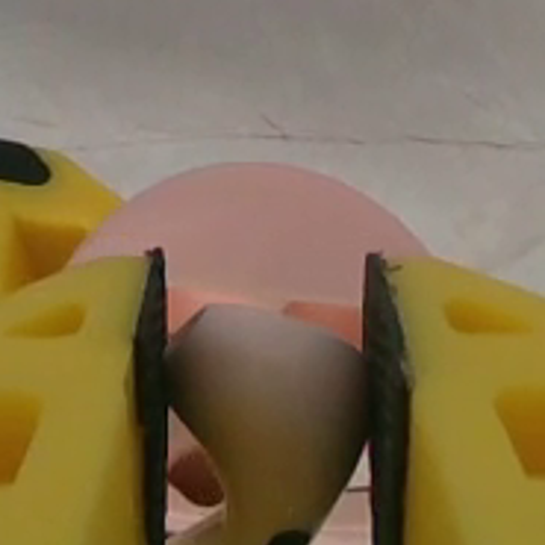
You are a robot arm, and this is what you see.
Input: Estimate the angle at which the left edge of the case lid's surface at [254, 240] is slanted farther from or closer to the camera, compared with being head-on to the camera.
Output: 3 degrees closer
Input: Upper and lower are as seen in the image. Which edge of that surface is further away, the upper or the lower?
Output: upper
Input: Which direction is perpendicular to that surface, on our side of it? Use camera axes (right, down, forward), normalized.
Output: x=0.04, y=-0.63, z=-0.78
